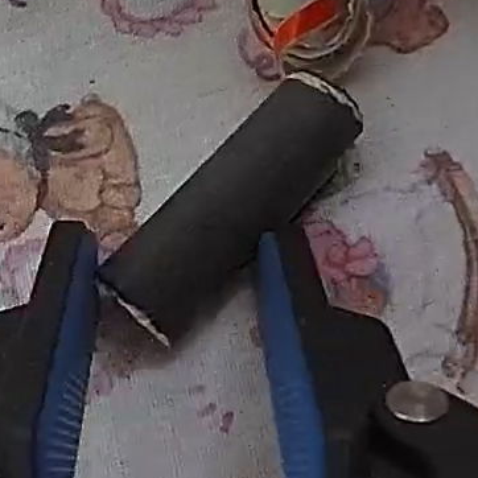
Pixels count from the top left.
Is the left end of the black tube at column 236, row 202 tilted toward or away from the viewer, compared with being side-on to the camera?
toward
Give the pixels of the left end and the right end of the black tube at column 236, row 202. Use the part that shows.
column 124, row 308 and column 345, row 93
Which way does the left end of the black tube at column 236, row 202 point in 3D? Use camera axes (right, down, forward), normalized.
(-0.68, 0.68, -0.28)
